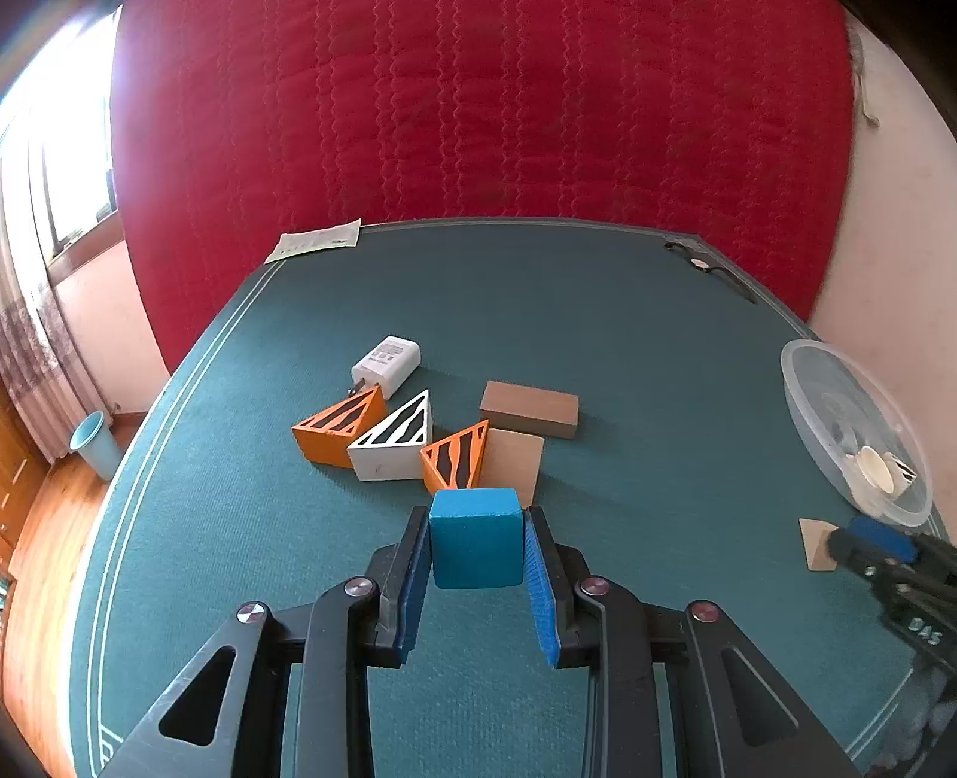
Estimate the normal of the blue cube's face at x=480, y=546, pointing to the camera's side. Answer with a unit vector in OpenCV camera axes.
(0.01, 0.10, -0.99)
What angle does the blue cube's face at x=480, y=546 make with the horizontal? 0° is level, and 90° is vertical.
54 deg
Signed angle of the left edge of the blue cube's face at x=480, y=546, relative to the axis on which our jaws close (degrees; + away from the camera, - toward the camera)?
0
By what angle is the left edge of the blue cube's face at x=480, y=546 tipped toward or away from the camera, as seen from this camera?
1 deg toward
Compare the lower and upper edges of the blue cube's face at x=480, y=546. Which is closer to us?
upper
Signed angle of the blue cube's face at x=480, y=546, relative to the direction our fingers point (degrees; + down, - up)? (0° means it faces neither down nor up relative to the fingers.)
-4
